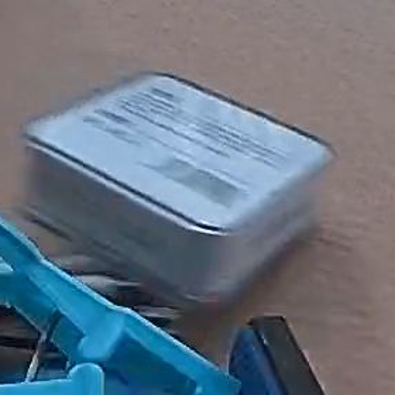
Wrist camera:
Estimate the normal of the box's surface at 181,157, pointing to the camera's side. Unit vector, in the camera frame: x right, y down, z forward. x=0.18, y=-0.83, z=-0.52
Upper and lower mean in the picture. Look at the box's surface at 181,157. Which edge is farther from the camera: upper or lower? upper
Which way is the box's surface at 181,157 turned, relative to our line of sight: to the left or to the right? right
